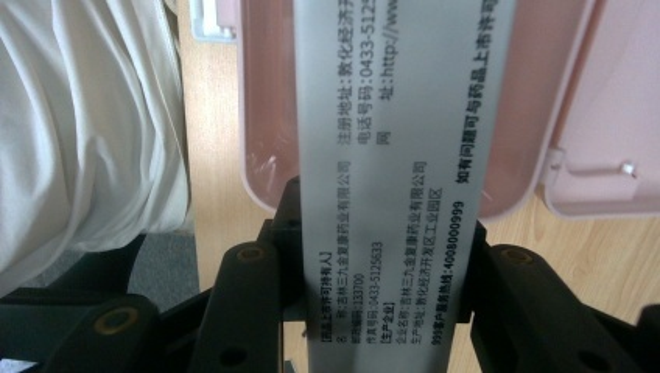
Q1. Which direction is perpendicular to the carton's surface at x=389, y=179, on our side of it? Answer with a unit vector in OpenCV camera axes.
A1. x=-0.03, y=0.40, z=-0.92

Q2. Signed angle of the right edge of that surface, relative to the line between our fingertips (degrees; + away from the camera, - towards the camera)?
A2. -2

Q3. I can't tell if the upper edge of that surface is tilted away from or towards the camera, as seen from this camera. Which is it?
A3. towards the camera

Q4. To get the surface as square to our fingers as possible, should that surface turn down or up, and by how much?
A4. turn it up by 6°

